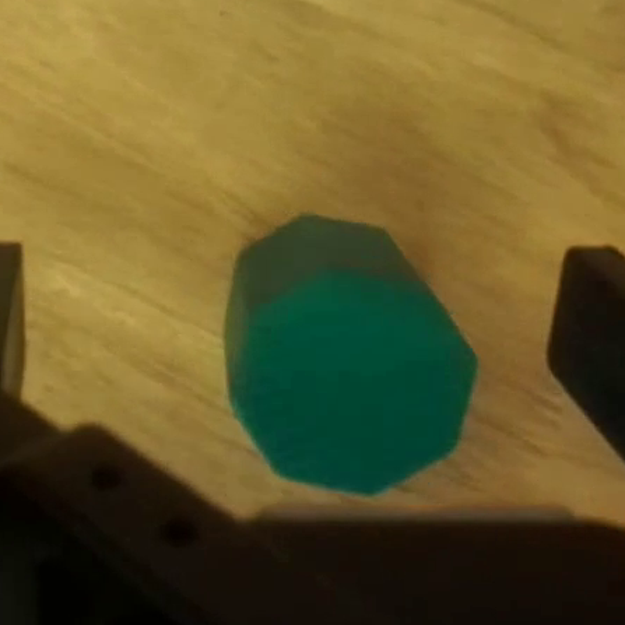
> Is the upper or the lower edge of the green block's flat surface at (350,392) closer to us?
upper
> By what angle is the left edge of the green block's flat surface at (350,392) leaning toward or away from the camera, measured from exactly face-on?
6 degrees toward
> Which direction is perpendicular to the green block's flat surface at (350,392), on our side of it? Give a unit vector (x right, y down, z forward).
(0.06, 0.32, -0.94)
